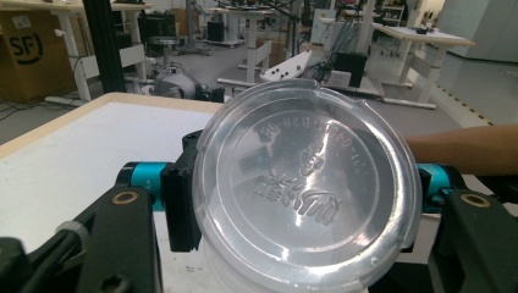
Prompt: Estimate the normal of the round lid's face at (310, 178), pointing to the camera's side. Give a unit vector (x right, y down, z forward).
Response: x=-0.05, y=-0.25, z=-0.97

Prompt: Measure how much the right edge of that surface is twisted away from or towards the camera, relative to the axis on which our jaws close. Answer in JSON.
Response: {"direction": "towards", "degrees": 3}

